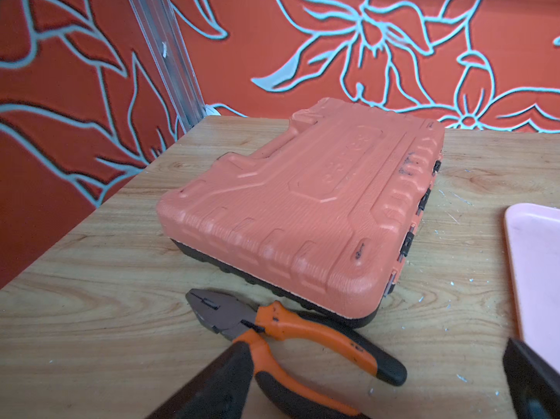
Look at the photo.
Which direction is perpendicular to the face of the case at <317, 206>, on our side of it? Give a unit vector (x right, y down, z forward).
(-0.18, -0.75, -0.63)
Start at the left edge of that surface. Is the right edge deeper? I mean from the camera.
no
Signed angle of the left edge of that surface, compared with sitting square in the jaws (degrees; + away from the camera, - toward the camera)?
-3
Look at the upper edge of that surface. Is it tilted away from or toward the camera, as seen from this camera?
away
